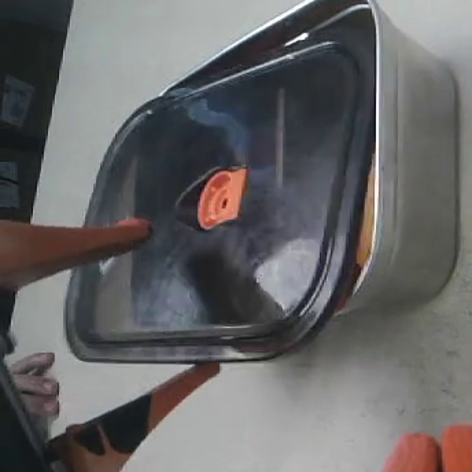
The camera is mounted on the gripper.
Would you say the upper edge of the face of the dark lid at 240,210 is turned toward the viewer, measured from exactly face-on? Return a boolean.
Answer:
false
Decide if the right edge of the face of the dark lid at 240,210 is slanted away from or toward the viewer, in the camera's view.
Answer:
toward the viewer
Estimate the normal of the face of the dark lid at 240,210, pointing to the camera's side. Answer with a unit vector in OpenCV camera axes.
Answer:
x=-0.79, y=-0.31, z=-0.54
